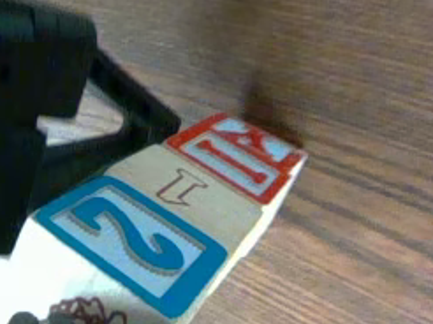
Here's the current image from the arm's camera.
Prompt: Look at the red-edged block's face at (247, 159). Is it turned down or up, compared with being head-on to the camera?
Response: Up

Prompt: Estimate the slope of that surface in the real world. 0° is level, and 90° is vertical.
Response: 76°

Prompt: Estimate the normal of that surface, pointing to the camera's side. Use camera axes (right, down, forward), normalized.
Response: x=0.35, y=-0.82, z=-0.45

